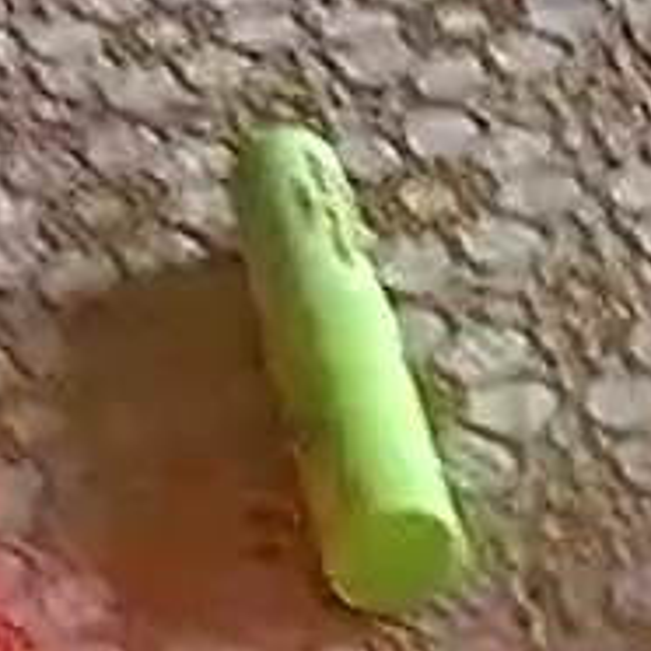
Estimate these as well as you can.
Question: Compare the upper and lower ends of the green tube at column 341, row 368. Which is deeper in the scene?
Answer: the upper end

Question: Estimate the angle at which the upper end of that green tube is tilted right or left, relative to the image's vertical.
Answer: left by 17 degrees

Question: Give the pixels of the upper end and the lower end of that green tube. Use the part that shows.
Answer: column 270, row 118 and column 418, row 618

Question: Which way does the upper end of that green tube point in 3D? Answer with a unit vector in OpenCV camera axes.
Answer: [-0.19, -0.64, 0.75]

